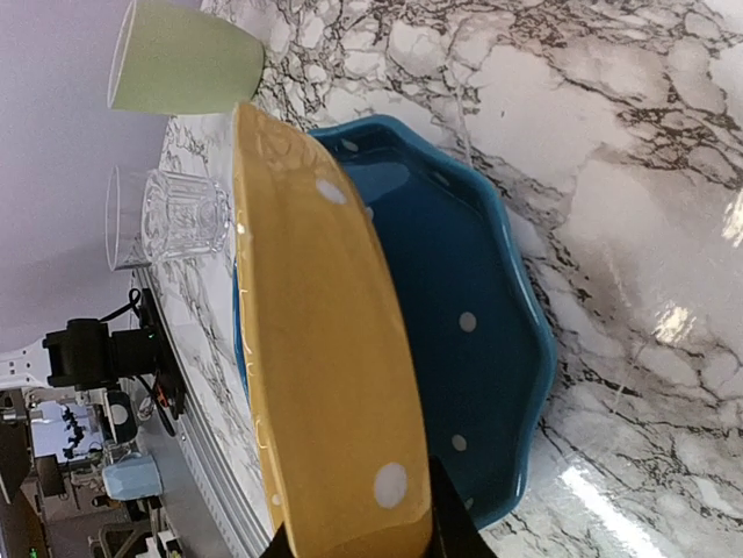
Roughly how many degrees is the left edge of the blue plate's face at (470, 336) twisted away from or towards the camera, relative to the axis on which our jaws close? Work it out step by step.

Normal (right, down, forward): (-0.74, 0.05, -0.67)
Line between the fingertips: (1.00, -0.01, 0.02)
Result: away from the camera by 49°

